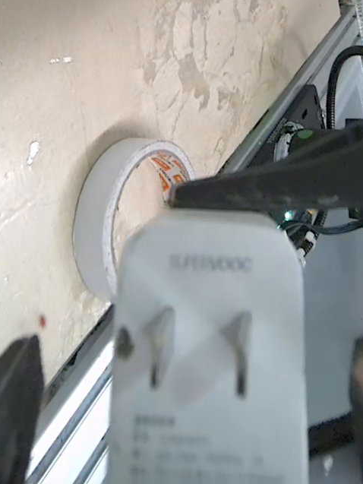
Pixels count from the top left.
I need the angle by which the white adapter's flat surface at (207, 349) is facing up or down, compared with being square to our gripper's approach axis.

45 degrees up

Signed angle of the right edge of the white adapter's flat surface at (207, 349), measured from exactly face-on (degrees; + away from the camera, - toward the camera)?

-4

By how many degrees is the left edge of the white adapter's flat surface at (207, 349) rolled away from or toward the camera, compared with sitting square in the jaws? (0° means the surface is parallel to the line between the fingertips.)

5 degrees away

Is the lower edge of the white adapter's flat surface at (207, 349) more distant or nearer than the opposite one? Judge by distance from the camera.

more distant

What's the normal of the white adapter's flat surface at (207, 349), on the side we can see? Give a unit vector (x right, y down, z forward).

(-0.11, 0.07, -0.99)

